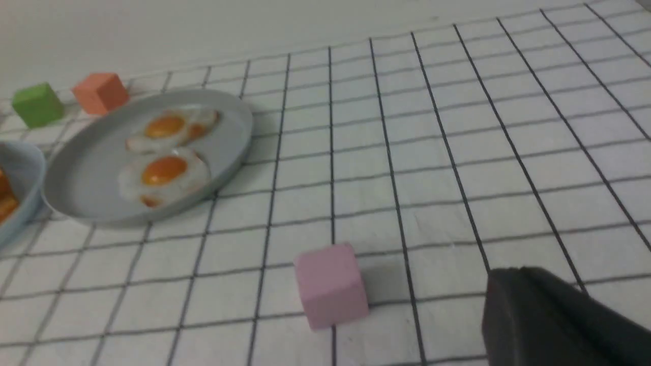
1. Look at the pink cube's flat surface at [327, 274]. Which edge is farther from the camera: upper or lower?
the upper edge
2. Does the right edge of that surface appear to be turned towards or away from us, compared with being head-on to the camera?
towards us
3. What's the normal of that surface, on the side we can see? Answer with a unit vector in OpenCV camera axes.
[-0.22, -0.72, -0.66]
